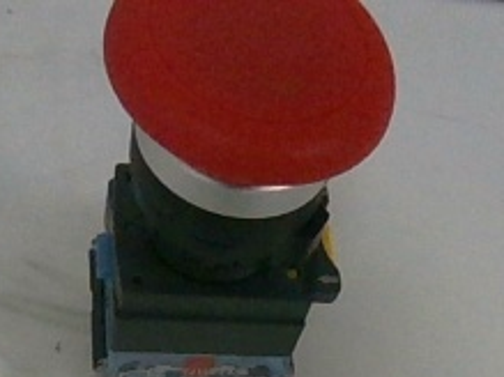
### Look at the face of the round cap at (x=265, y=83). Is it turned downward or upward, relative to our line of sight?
Upward.

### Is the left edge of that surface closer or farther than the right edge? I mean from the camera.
Closer.

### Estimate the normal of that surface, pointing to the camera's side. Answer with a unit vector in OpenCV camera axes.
(0.21, -0.60, -0.77)

